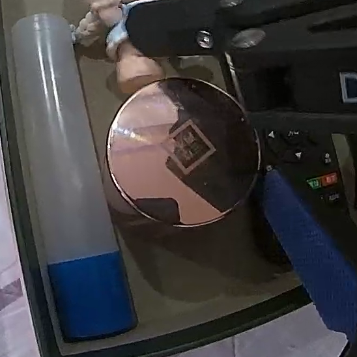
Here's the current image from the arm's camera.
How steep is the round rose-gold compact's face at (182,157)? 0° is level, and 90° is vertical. 6 deg
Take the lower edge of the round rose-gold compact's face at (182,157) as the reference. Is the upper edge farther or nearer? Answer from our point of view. farther
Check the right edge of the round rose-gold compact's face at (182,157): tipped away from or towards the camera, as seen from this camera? away from the camera
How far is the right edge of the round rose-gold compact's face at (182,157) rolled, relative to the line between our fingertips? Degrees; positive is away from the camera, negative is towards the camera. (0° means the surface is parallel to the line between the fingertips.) -2
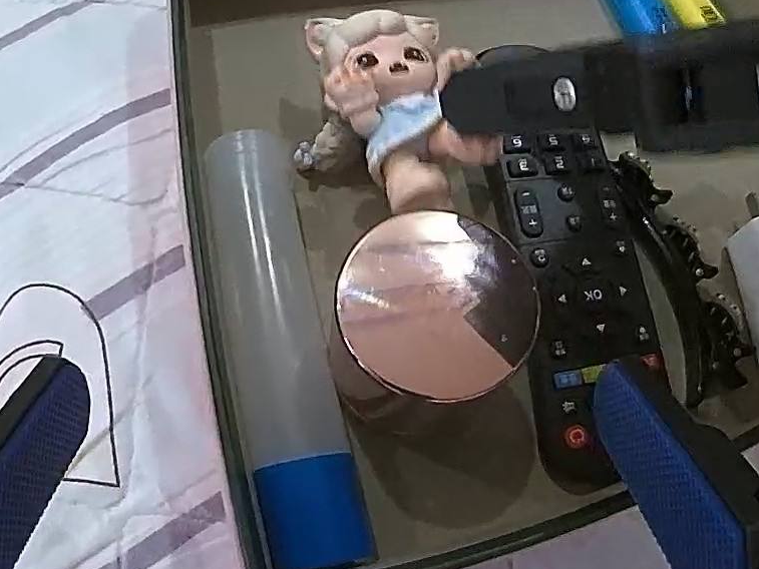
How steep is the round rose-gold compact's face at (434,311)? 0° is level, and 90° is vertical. 2 deg
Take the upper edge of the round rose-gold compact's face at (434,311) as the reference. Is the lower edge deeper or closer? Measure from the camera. closer
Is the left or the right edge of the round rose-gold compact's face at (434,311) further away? the right edge
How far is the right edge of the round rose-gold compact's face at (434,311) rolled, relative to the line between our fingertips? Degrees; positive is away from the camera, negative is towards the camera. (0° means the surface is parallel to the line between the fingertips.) 3
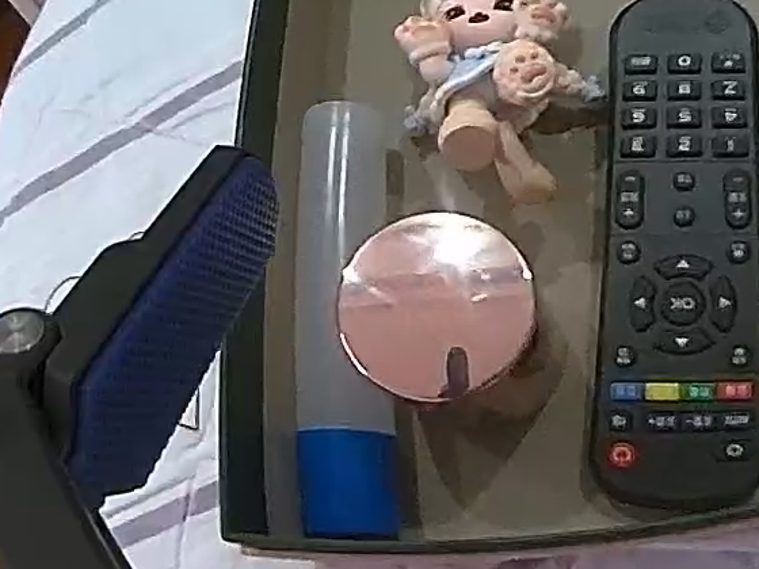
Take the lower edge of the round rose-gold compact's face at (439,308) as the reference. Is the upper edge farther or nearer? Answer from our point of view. farther
